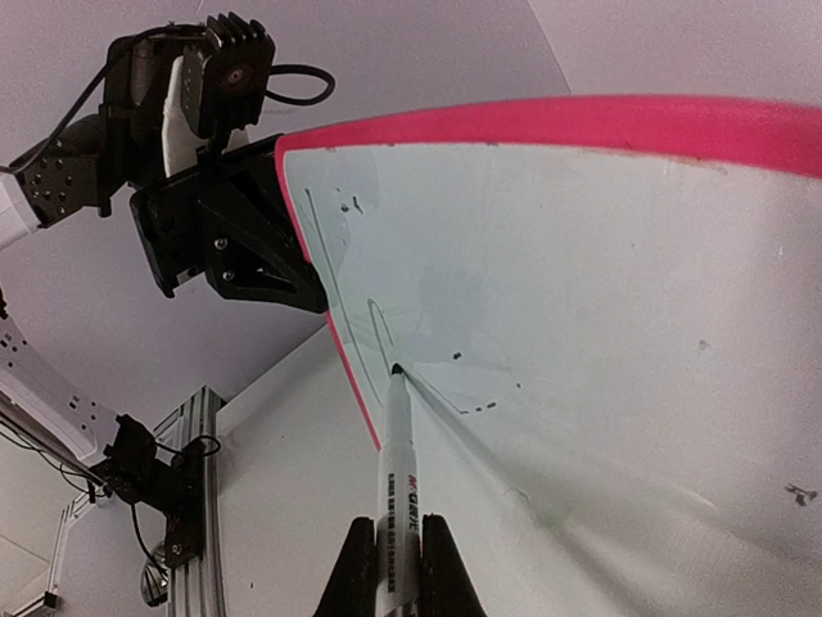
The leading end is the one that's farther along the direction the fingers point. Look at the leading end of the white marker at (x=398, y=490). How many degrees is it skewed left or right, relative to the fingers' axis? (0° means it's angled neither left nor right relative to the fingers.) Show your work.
Ends: upper (x=398, y=364); lower (x=399, y=616)
Axis, lower to upper (right, down, forward): x=-0.03, y=-0.47, z=0.88
Fingers: x=-0.02, y=-0.44, z=0.90
Result: 0°.
